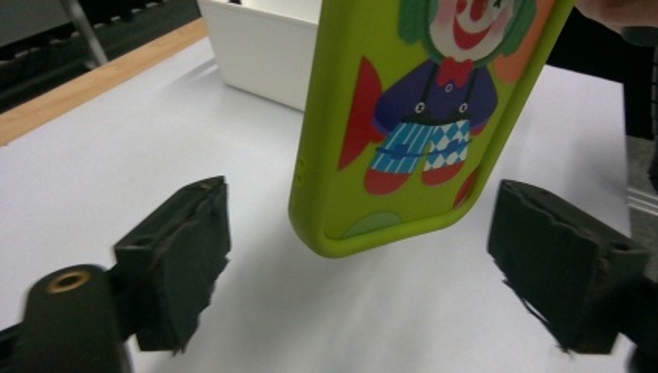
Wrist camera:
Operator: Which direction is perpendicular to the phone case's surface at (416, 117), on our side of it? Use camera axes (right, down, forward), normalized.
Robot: [0.50, 0.52, -0.69]
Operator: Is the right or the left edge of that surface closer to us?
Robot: the left edge
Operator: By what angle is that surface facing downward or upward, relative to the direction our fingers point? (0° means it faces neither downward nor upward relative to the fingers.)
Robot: downward by 19 degrees
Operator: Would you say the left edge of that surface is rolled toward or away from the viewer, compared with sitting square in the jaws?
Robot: toward the viewer
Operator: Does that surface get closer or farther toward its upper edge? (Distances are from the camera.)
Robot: closer
